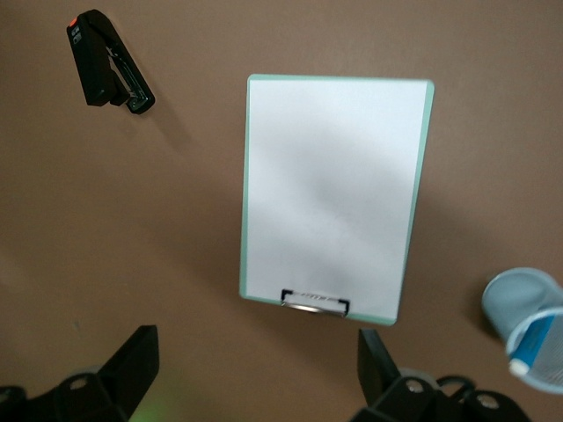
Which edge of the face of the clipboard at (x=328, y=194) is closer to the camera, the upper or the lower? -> Upper
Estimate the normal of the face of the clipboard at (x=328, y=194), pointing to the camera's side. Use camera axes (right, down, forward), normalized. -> (-0.26, 0.21, -0.94)
